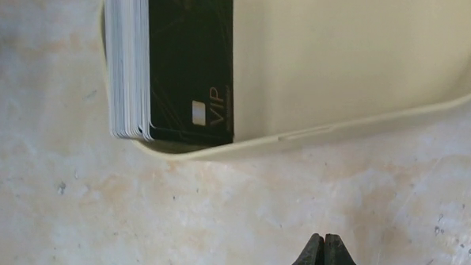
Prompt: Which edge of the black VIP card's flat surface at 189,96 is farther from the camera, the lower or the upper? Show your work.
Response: Normal (right, down, forward): (0.79, -0.11, -0.60)
Result: the upper edge

